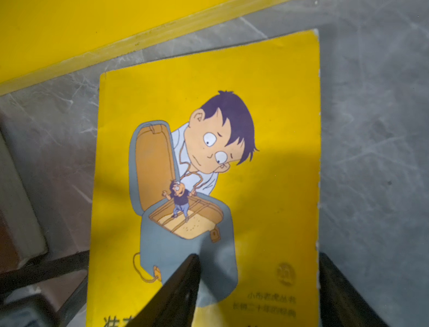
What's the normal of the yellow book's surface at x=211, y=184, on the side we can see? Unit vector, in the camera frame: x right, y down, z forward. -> x=-0.48, y=-0.05, z=-0.87
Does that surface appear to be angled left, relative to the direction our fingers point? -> Yes.
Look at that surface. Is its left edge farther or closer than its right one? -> Farther.
